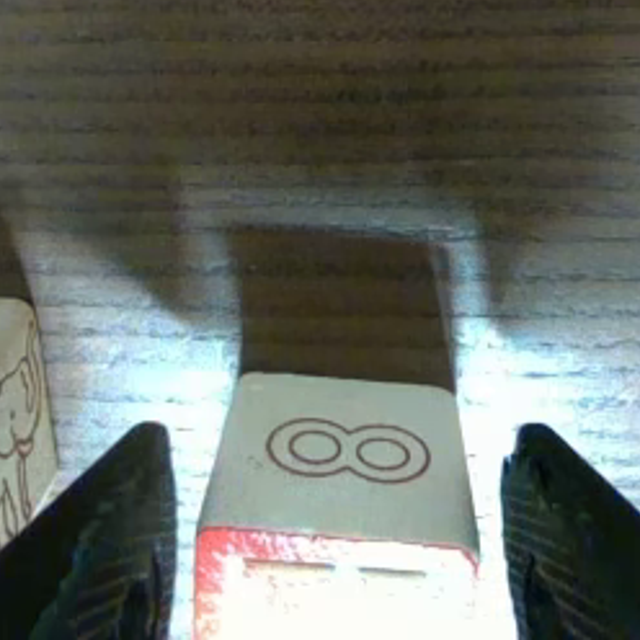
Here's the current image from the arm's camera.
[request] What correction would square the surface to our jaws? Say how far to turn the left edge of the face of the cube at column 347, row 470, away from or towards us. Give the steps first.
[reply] Normal (right, down, forward): x=0.05, y=-0.84, z=-0.53
Line between the fingertips: x=1.00, y=0.01, z=-0.01
Result: turn it away from us by 3°
